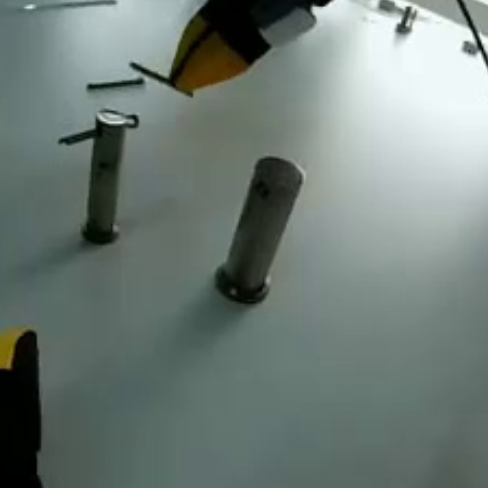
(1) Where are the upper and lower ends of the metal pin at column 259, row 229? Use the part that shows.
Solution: column 283, row 158 and column 236, row 300
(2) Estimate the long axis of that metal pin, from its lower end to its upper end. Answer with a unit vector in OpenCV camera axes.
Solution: (0.24, -0.75, -0.62)
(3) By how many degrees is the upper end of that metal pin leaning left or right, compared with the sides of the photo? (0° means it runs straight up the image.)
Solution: Right by 18°
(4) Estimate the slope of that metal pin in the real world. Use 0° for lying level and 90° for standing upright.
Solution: 88°
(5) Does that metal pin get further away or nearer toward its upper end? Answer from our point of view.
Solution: Nearer
